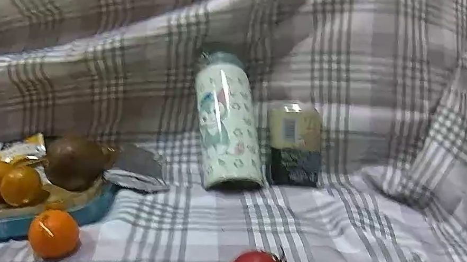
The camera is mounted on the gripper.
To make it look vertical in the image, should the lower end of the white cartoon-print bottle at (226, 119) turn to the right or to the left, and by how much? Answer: turn it to the left by 6 deg
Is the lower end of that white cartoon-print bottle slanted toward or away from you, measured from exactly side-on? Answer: toward me
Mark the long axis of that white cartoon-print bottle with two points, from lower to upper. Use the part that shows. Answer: (232, 187) and (217, 51)
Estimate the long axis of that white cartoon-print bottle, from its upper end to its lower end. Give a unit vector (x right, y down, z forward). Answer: [0.07, 0.87, -0.49]
